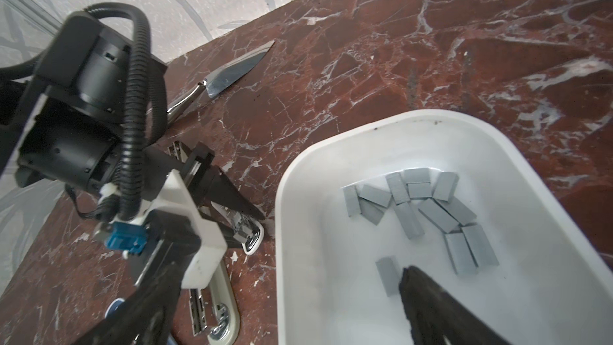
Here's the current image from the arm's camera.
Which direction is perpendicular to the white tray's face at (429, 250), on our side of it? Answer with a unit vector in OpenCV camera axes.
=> [-0.38, -0.38, -0.84]
